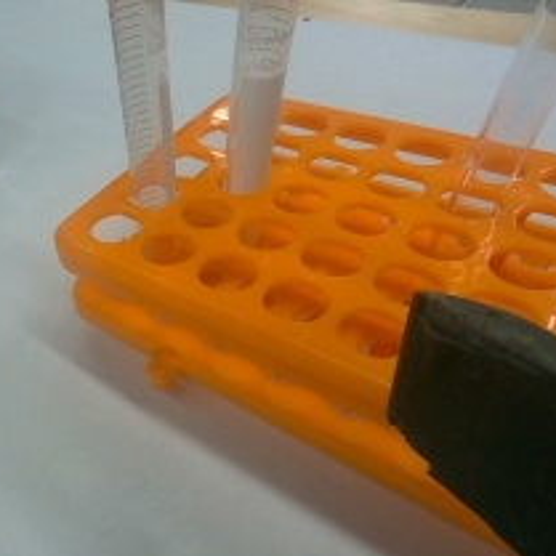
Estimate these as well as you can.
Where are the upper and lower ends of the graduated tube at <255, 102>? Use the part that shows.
<266, 0> and <245, 193>
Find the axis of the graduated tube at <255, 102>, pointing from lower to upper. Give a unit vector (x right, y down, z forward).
x=0.12, y=-0.74, z=-0.66
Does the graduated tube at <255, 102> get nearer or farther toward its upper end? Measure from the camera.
Nearer
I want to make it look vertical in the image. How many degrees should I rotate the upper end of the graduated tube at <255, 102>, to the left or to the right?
Turn it 6 degrees to the left
